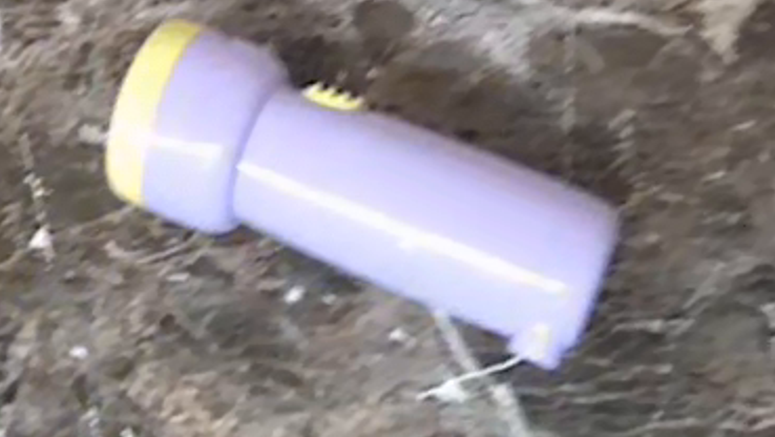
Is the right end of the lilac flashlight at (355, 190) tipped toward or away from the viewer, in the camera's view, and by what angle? toward by 9 deg
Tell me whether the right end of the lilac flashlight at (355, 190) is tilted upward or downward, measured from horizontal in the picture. down
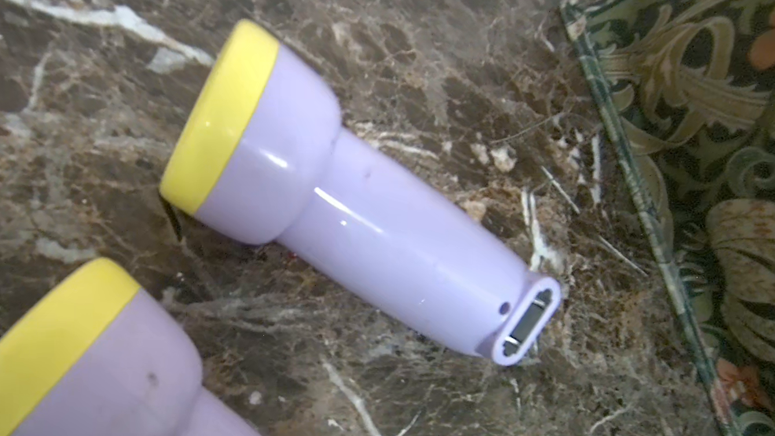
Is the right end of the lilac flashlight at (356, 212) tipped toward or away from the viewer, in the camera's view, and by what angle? away by 35 deg
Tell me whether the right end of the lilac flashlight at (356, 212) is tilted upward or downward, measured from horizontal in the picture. down
